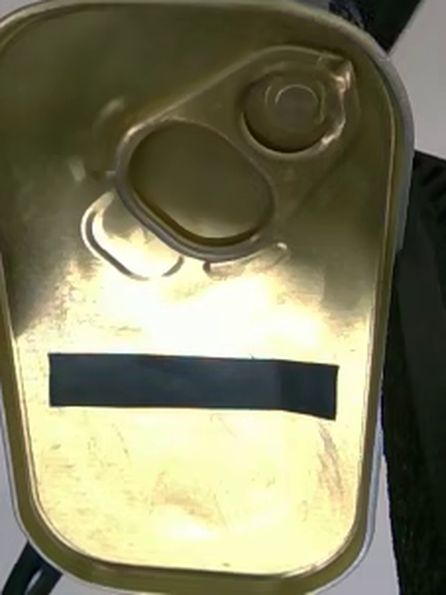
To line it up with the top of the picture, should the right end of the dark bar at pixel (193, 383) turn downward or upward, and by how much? turn it 2° upward
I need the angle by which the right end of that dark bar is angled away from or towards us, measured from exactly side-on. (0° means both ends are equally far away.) 5° towards us
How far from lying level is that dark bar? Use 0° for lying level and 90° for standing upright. 0°
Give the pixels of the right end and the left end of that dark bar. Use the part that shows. (336, 387) and (47, 379)
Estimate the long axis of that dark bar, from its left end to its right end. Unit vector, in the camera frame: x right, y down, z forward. (1.00, 0.03, -0.06)
